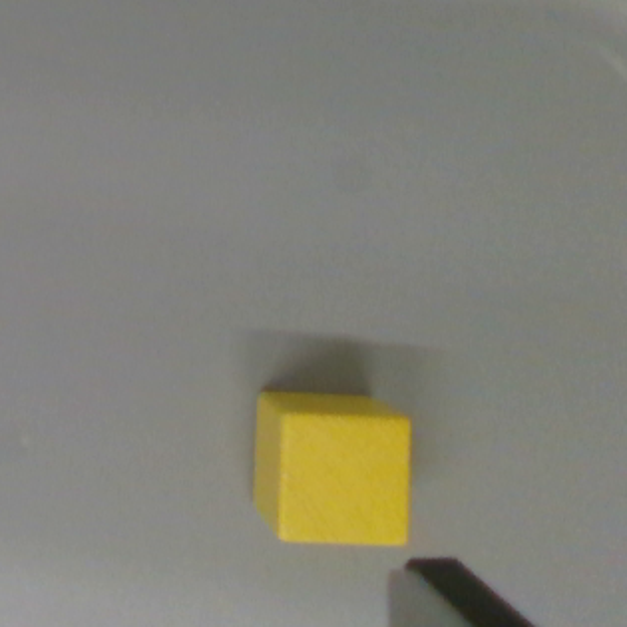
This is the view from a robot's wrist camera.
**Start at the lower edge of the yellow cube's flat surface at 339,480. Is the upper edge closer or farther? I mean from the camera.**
Closer

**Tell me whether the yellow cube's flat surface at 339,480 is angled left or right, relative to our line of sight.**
Right

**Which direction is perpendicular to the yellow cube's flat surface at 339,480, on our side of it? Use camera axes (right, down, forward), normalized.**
x=0.23, y=0.08, z=-0.97

